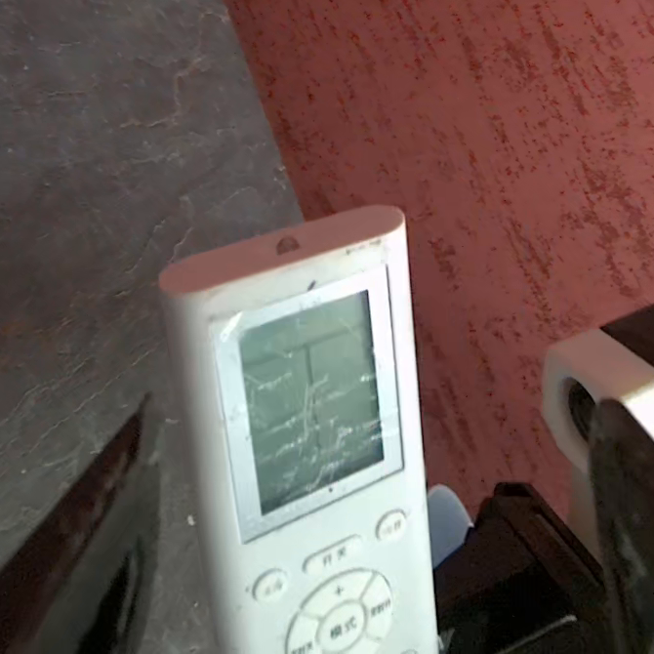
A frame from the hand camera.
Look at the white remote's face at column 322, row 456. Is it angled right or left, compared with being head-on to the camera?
Right
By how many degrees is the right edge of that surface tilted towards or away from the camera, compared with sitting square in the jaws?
Away by 26 degrees
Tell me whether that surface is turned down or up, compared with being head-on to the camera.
Down
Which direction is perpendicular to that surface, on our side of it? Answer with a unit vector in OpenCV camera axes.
x=0.39, y=0.45, z=-0.81
